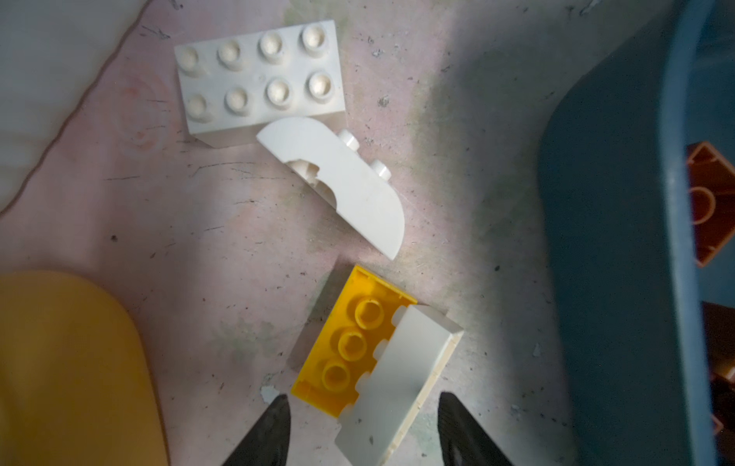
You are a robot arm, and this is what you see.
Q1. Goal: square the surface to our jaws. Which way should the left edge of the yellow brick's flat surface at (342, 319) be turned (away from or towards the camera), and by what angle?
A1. turn it towards the camera by 4 deg

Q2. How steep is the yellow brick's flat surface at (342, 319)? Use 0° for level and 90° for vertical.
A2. 5 deg

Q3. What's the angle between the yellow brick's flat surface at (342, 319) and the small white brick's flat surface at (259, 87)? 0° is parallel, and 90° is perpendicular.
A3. 3 deg

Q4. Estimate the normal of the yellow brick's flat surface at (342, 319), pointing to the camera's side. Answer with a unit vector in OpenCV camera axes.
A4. (-0.04, -0.02, -1.00)

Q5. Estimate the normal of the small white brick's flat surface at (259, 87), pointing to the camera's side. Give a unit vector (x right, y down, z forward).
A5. (0.00, 0.01, -1.00)

